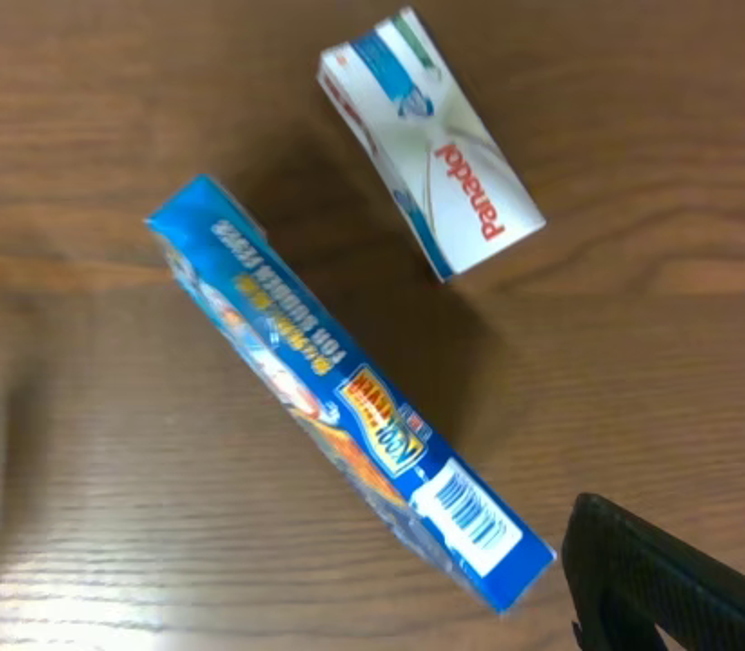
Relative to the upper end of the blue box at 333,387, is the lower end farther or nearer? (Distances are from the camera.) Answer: Farther
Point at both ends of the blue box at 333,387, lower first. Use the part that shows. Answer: 514,602 and 173,197
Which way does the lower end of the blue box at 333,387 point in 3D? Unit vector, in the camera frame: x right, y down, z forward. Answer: x=0.64, y=0.76, z=0.10
